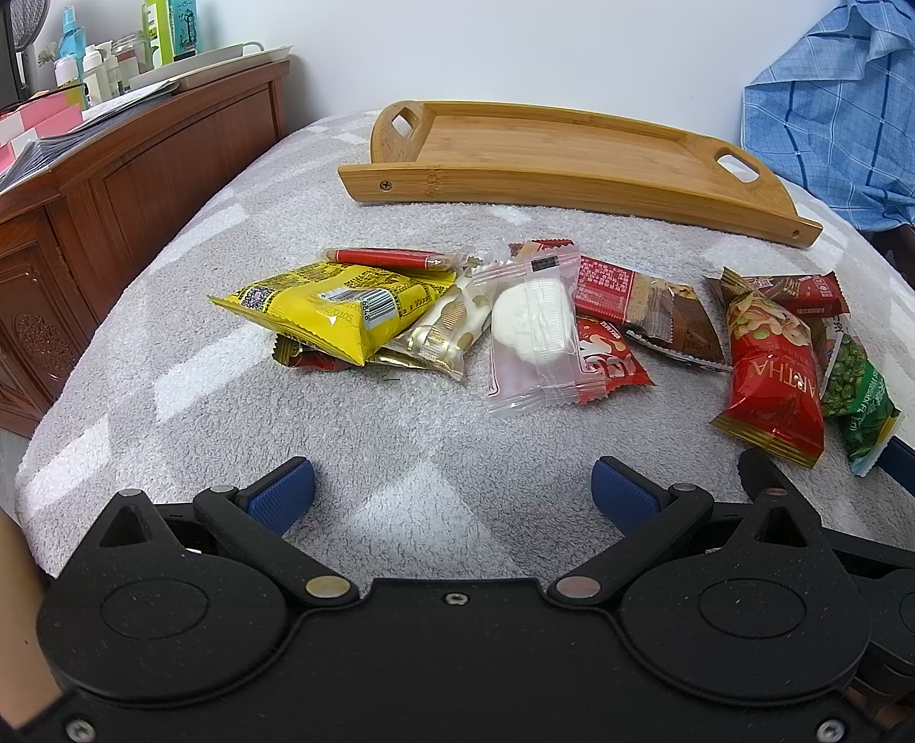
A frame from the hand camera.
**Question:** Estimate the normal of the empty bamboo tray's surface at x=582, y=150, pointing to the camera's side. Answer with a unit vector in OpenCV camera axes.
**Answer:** (0.02, -0.70, -0.72)

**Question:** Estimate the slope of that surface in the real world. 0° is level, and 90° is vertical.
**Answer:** 6°.

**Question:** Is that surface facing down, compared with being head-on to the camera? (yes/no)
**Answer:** No.

